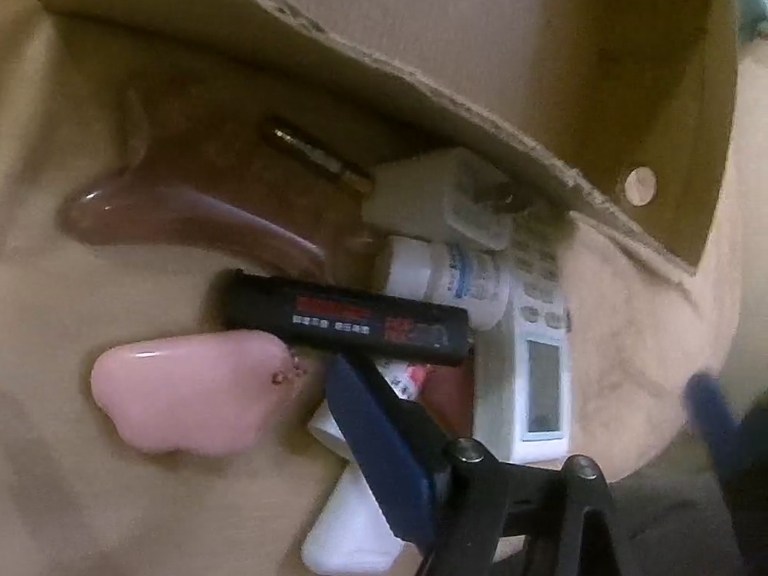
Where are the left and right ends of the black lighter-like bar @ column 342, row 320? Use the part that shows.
column 211, row 293 and column 472, row 343
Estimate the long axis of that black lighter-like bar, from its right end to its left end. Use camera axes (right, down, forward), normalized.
x=-0.90, y=-0.19, z=-0.40
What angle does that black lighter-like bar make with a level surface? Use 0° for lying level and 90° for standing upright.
16 degrees
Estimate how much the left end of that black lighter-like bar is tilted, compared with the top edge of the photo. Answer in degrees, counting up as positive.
11
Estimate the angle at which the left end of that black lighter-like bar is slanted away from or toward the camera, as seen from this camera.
21 degrees toward
